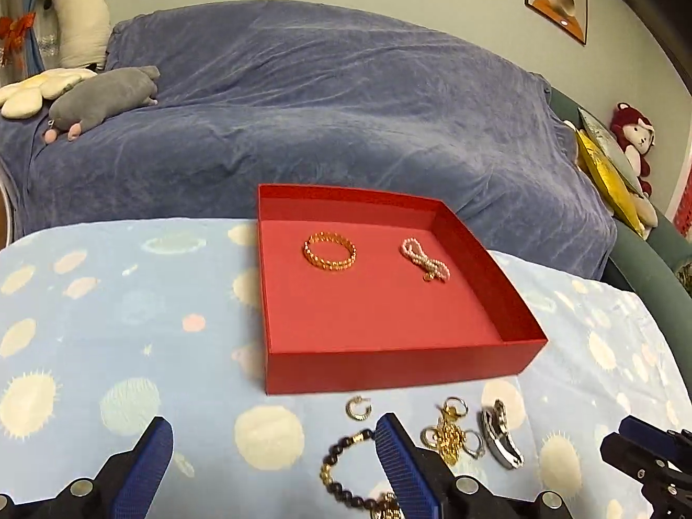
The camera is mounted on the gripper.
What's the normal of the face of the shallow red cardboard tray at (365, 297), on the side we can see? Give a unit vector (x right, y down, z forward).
[0.19, -0.80, -0.57]

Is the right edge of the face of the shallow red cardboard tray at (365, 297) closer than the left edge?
No

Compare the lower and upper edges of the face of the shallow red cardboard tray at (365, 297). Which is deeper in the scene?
Upper

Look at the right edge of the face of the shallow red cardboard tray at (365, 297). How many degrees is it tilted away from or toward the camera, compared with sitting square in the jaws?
Away by 2 degrees

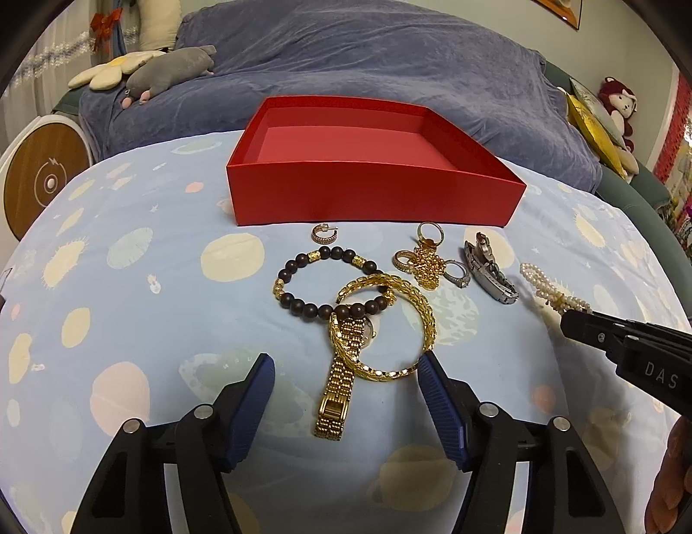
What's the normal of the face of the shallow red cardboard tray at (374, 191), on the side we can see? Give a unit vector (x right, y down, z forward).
[0.14, 0.74, -0.66]

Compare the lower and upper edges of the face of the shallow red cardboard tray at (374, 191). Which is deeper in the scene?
Lower

